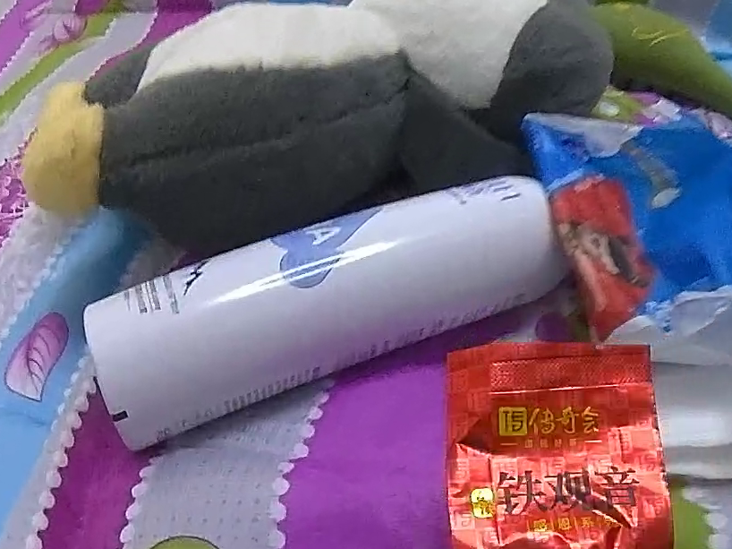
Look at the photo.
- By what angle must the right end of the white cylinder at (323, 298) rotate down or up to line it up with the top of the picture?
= Turn it 20 deg down
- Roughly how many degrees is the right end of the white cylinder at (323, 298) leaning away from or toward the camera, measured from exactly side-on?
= 15 deg away from the camera
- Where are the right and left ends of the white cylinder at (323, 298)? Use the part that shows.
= (556, 224) and (100, 390)
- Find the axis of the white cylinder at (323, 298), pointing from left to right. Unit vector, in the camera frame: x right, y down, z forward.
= [0.91, -0.30, 0.29]
